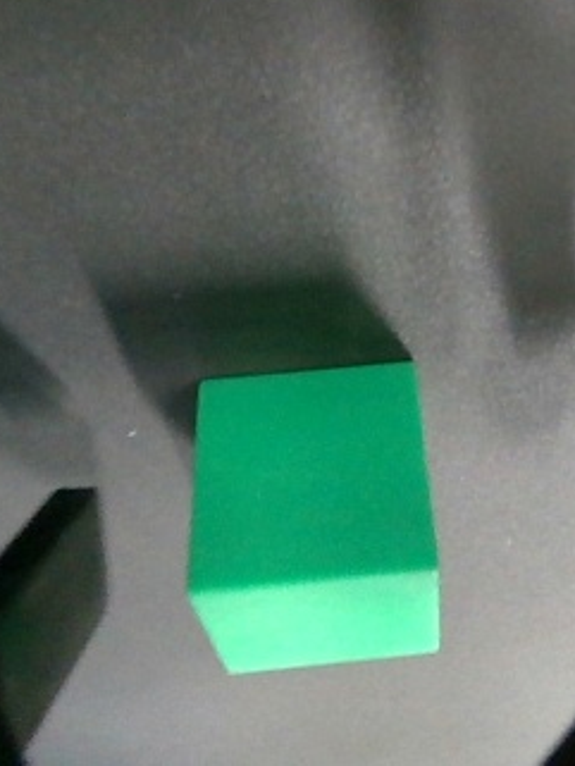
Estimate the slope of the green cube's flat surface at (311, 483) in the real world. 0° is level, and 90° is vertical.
86°

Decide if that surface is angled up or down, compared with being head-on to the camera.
up

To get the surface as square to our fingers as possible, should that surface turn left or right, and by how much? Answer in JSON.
{"turn": "left", "degrees": 1}

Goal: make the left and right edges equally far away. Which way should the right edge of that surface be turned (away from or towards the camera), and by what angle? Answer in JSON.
{"turn": "away", "degrees": 5}

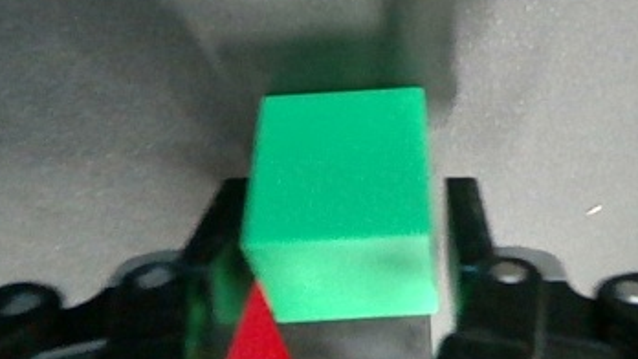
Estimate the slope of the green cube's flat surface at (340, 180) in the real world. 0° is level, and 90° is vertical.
85°

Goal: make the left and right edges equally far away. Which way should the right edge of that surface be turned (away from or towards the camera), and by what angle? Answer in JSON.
{"turn": "away", "degrees": 7}

